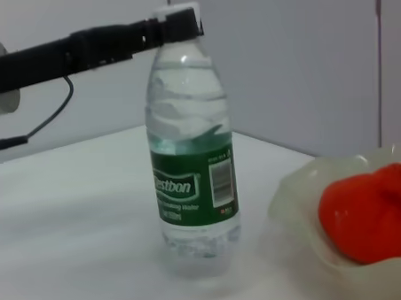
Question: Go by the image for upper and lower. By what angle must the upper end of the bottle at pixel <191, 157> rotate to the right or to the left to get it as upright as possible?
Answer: 0°

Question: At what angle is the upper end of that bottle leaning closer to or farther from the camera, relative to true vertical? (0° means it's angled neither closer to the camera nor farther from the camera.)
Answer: 3° farther from the camera

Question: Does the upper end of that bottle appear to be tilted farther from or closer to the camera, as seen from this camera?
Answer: closer to the camera

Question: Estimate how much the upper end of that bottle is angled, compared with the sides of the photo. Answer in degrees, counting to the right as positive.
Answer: -7

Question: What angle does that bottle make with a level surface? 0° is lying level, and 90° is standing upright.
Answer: 87°

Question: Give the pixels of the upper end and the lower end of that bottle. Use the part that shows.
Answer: <177, 39> and <206, 277>

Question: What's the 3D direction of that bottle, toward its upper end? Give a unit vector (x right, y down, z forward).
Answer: (-0.11, -0.96, -0.27)

